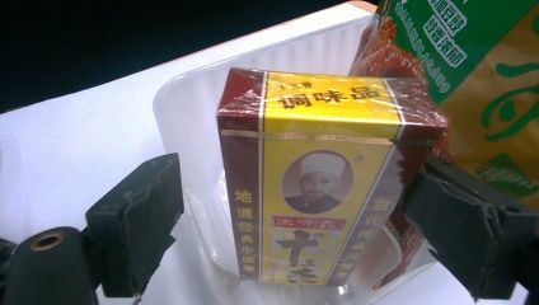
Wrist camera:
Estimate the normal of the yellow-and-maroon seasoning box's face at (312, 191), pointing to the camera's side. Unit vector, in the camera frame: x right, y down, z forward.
(-0.04, 0.70, -0.71)
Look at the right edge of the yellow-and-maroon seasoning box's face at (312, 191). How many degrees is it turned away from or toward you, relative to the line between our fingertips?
toward by 3°
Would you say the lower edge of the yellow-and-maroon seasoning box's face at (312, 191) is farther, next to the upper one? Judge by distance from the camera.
yes
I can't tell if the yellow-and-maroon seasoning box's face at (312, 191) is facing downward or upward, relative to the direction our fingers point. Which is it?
down
